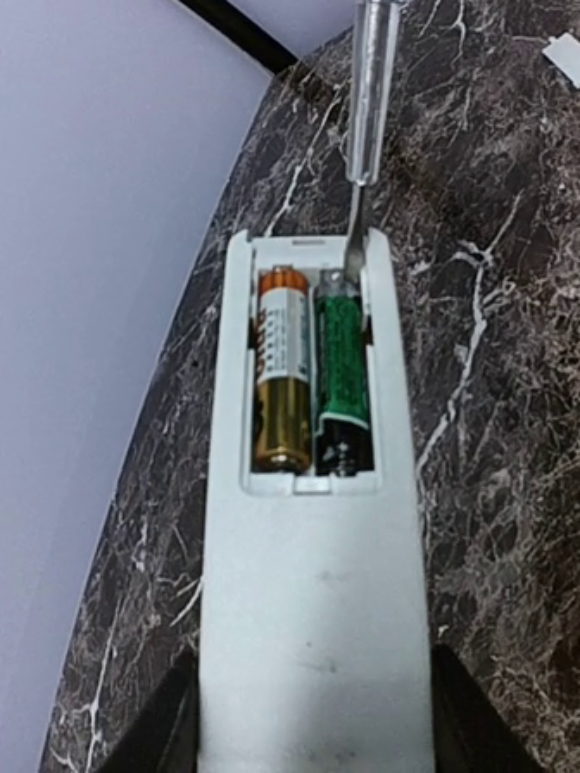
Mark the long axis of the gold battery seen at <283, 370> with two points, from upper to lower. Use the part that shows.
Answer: <283, 268> and <284, 471>
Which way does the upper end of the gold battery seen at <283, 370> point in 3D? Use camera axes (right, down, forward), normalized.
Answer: (-0.01, -0.86, 0.51)
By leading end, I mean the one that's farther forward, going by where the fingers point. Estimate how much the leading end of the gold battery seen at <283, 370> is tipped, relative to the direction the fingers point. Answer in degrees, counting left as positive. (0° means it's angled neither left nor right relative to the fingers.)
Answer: 1
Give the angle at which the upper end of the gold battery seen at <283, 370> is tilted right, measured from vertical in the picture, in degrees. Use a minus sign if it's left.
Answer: 0
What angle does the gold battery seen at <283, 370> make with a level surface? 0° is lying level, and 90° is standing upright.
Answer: 3 degrees
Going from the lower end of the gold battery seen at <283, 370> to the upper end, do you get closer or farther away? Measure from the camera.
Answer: farther away
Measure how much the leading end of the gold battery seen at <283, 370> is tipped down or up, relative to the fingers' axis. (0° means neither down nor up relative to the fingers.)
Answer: up by 33 degrees
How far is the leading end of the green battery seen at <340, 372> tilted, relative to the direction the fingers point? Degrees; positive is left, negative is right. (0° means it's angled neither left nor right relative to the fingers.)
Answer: -1
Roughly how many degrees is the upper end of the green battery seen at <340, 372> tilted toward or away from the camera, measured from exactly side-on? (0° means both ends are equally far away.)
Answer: away from the camera by 34 degrees
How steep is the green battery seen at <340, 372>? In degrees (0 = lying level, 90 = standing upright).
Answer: 1 degree
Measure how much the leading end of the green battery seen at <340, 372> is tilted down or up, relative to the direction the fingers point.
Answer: up by 32 degrees
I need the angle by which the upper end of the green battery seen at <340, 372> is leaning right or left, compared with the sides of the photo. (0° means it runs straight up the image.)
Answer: left by 2 degrees
